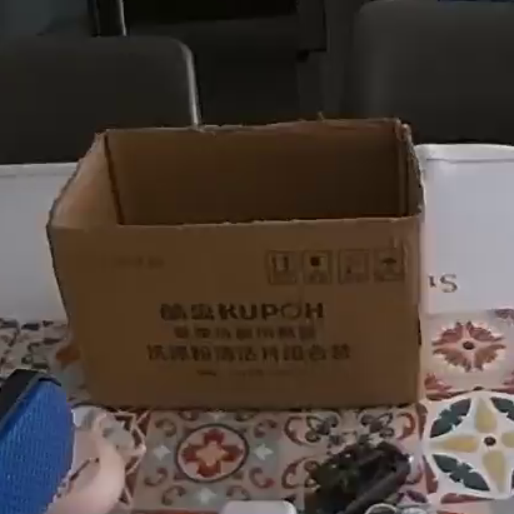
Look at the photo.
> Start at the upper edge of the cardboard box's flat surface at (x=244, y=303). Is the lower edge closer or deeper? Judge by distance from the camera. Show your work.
Normal (right, down, forward): (-0.10, 0.56, -0.82)
Result: Deeper.
